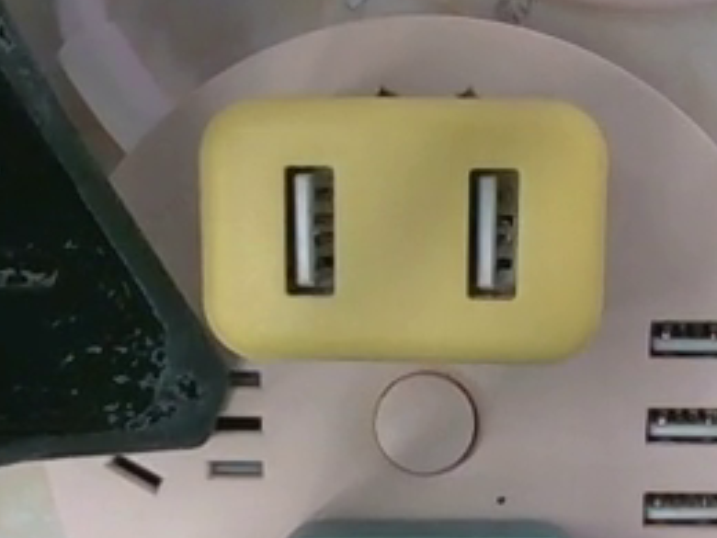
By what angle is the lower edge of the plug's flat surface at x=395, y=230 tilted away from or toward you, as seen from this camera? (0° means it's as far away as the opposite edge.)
1° away from me
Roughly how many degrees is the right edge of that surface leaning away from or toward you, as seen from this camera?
4° toward me
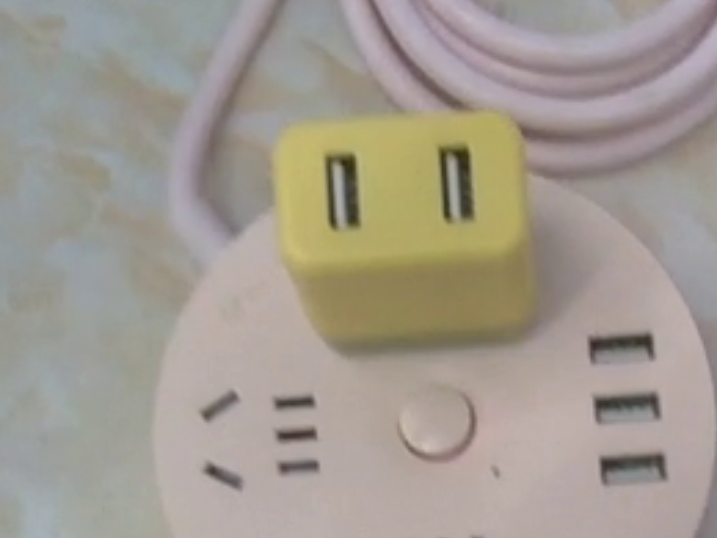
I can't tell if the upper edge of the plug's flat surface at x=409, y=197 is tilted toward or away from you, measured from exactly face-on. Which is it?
Away from me
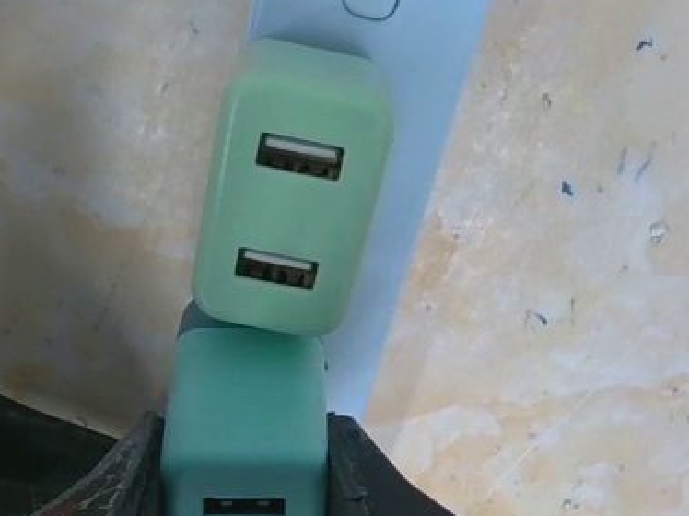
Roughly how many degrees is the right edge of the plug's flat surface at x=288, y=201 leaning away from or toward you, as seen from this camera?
2° away from me
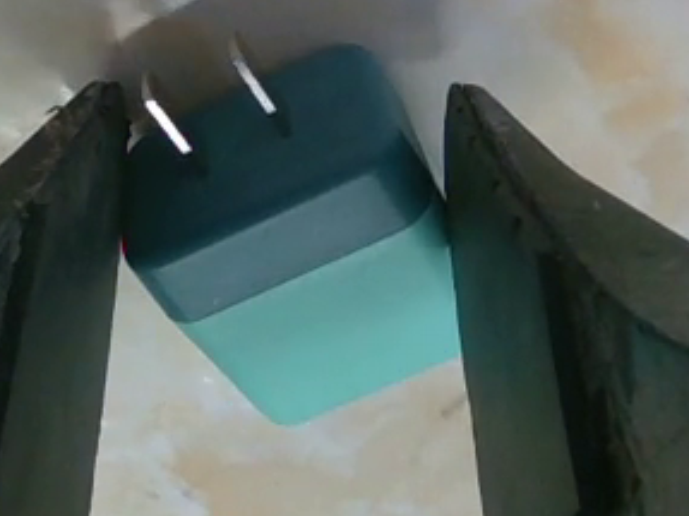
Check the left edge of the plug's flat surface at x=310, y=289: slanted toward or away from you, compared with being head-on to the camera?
Toward me
